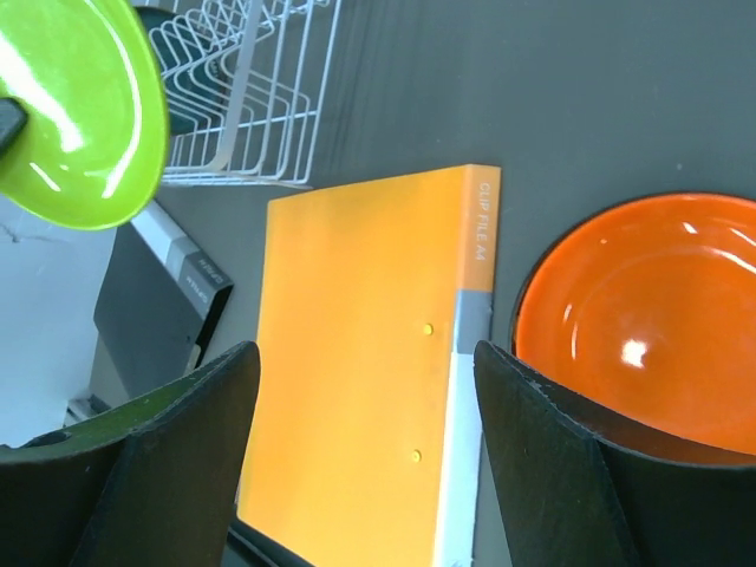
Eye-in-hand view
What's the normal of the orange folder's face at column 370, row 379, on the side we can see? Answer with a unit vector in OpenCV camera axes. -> [-0.67, -0.11, -0.73]
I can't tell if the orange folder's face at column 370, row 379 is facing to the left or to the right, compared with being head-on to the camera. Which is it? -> to the left
